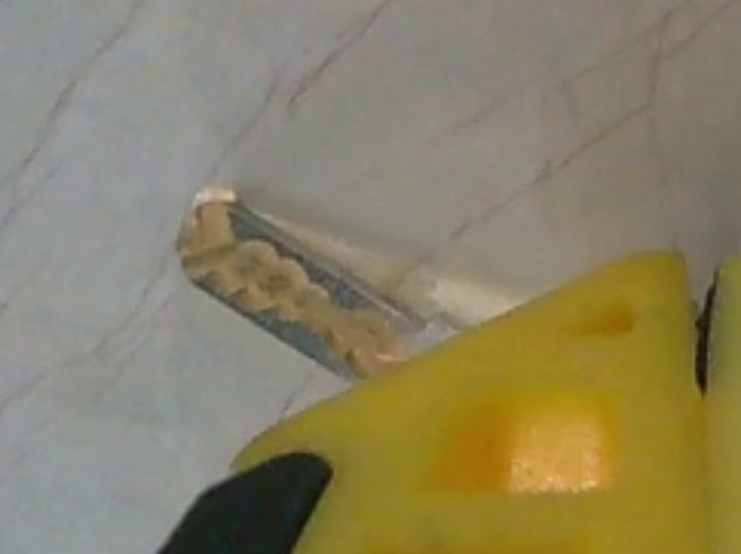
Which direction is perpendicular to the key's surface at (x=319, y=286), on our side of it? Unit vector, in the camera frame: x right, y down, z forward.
x=-0.37, y=0.52, z=-0.77

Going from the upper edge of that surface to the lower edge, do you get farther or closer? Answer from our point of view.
farther

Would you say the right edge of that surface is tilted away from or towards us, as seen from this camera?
towards

